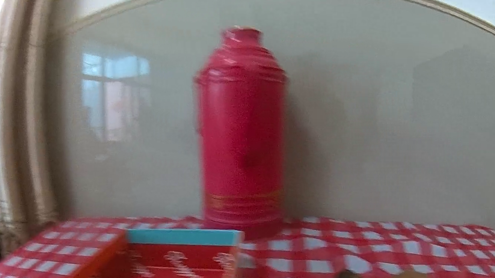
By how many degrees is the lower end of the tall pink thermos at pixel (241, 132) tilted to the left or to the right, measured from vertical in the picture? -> 1 deg right
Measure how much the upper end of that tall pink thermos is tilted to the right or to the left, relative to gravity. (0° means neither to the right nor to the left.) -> 1 deg left
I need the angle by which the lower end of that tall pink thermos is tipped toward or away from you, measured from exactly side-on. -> 1 deg away
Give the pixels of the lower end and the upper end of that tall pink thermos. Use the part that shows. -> (244, 239) and (239, 27)
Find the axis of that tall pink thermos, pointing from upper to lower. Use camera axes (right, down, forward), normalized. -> [0.02, 1.00, 0.05]
